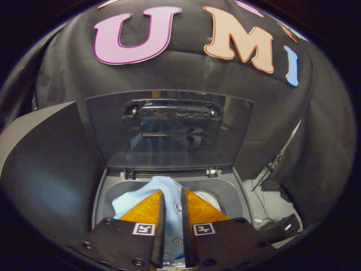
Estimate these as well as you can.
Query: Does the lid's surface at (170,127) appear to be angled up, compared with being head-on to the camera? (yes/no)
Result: No.
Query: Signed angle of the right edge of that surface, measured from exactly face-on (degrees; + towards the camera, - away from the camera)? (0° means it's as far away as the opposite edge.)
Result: -3
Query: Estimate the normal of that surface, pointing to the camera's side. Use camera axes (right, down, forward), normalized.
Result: (0.12, 0.52, -0.84)
